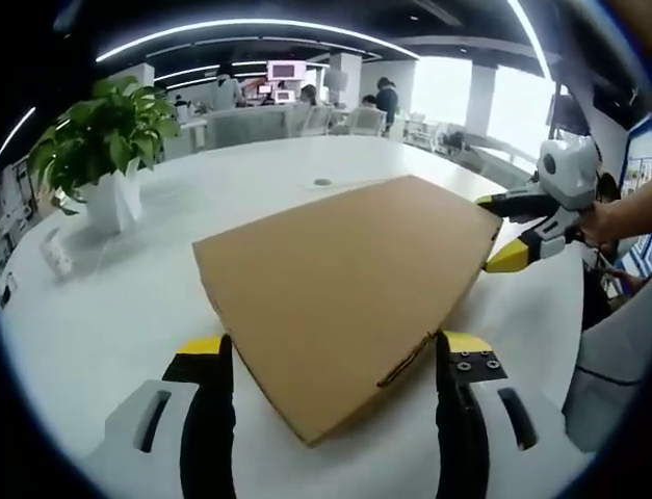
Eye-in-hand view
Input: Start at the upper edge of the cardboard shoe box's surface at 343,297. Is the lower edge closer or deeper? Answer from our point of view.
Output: closer
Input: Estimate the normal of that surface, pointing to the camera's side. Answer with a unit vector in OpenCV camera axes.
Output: (0.07, -0.76, -0.64)
